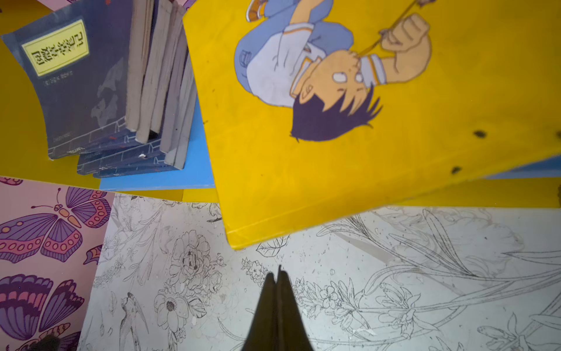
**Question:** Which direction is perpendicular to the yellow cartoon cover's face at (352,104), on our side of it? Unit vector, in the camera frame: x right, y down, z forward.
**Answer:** (-0.42, -0.11, -0.90)

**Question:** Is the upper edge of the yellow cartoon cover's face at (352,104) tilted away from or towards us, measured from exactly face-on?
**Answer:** away

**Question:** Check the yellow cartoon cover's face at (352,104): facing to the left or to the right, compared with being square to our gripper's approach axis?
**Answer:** left

